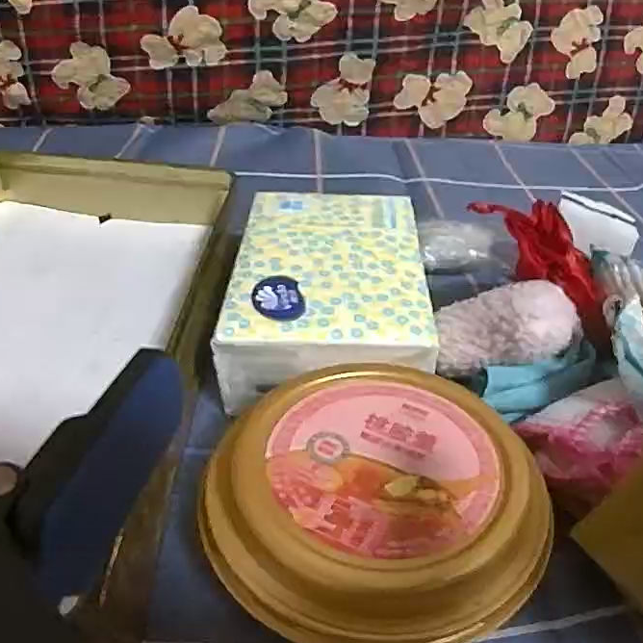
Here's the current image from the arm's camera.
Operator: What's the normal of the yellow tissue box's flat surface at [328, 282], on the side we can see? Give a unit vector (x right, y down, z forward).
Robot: x=0.01, y=-0.75, z=-0.66
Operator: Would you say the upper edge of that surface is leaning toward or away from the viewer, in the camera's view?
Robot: away from the viewer
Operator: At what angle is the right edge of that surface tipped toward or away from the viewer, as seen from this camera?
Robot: 2° away from the viewer
